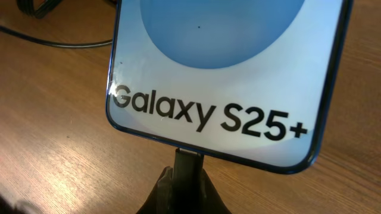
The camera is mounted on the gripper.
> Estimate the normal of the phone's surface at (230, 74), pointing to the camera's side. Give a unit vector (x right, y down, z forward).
[-0.28, 0.02, -0.96]
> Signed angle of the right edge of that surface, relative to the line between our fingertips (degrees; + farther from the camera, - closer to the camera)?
-16
